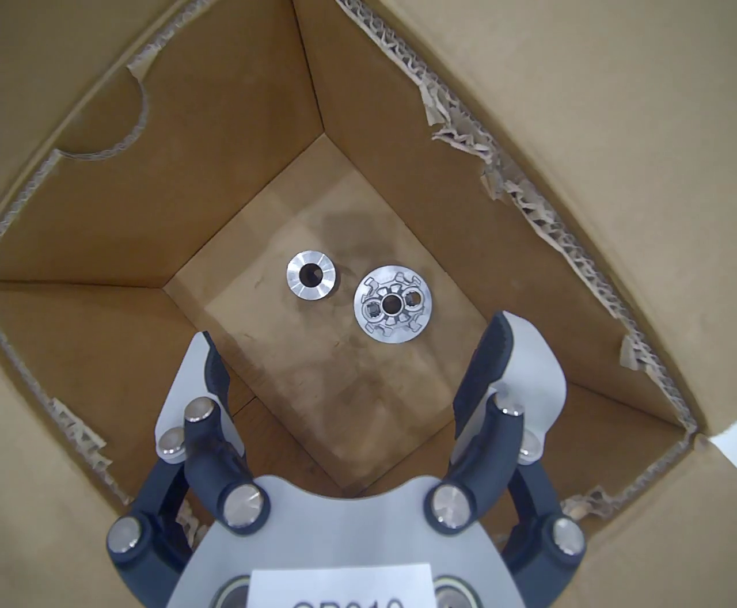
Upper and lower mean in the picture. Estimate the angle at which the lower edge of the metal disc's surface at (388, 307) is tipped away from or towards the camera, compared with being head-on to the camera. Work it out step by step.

Normal (right, down, forward): [-0.06, 0.03, -1.00]
Result: away from the camera by 2°

